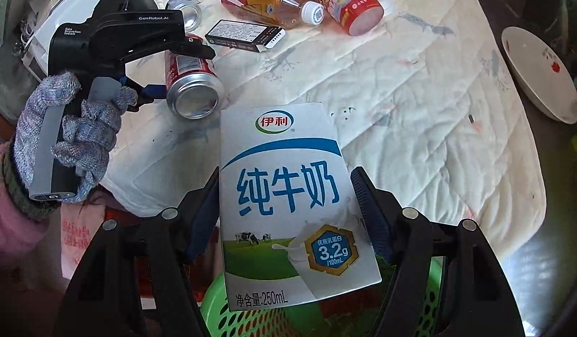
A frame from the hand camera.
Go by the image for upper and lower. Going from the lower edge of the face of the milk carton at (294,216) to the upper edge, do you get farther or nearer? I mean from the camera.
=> farther
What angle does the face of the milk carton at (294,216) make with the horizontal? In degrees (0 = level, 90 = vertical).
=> 18°
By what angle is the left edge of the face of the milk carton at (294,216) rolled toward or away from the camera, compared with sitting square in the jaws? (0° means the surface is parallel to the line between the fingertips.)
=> toward the camera by 4°
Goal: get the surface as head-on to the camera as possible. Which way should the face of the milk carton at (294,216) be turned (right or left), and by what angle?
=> turn it left by 6°
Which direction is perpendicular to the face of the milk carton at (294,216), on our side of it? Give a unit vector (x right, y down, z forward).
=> (0.07, -0.42, -0.90)
